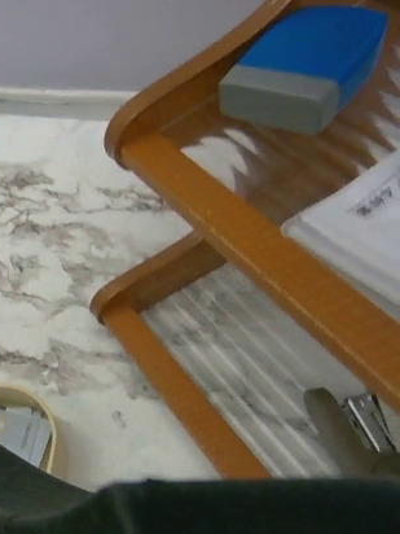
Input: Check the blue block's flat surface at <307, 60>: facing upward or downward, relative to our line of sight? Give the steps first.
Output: Normal (right, down, forward): [-0.04, -0.50, -0.87]
Result: Up
